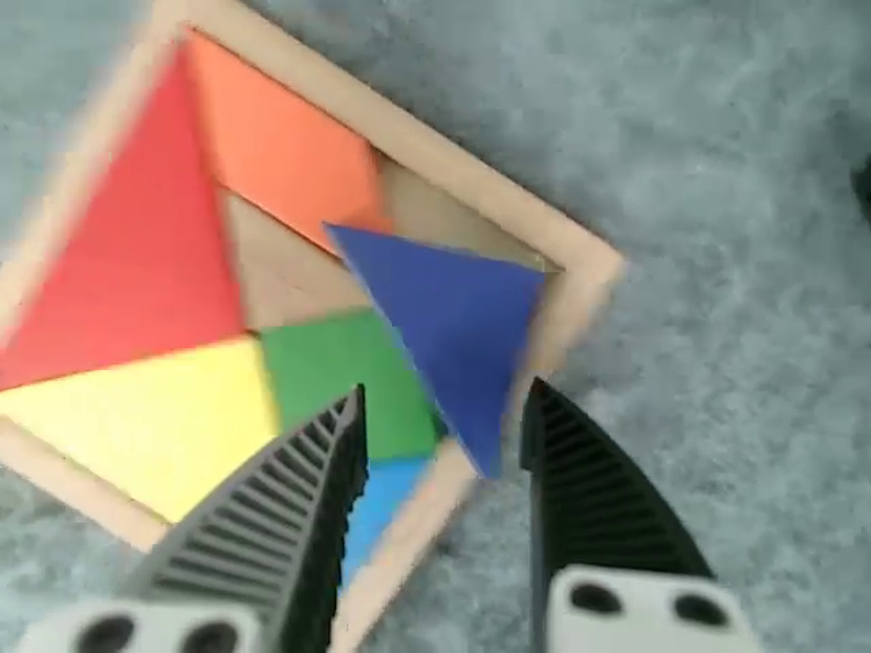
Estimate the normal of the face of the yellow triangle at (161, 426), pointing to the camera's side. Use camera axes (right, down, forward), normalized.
x=-0.08, y=0.10, z=-0.99
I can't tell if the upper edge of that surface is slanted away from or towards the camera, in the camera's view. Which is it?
Towards.
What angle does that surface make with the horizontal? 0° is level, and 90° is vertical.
1°.
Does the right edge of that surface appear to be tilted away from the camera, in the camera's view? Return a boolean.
False
